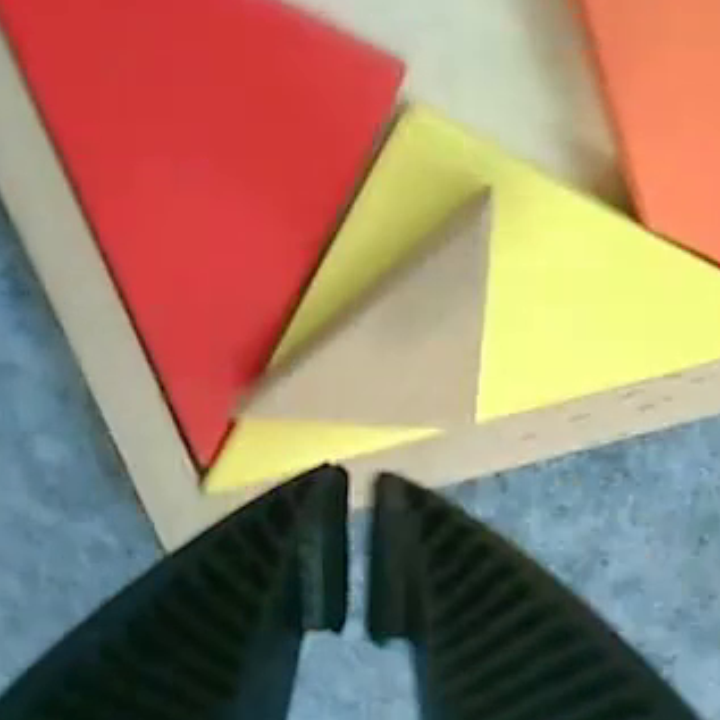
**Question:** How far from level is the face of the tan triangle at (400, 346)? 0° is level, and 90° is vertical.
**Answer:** 2°

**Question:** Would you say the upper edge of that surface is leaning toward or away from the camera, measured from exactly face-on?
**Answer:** toward

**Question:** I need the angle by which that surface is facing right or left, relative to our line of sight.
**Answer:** 0°

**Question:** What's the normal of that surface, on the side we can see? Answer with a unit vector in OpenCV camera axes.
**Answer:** x=-0.04, y=0.42, z=-0.91

